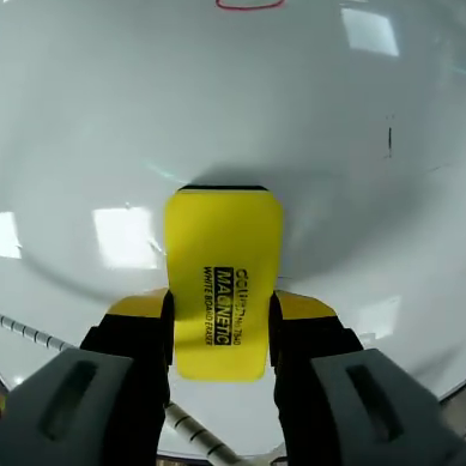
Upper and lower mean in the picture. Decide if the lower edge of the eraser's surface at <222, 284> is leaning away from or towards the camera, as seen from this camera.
away
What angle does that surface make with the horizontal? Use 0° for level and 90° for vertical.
1 degree
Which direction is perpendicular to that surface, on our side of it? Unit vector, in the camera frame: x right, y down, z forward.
[0.01, 0.27, -0.96]
